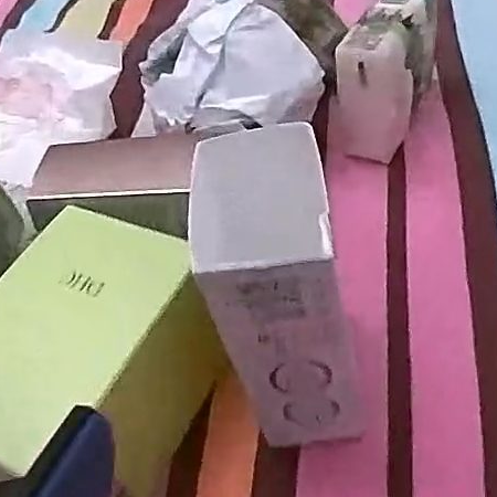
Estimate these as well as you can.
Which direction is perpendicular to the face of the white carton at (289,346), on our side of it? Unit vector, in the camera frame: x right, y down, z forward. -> x=0.04, y=0.67, z=-0.74
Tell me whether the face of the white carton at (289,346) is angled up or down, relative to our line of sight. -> Down.
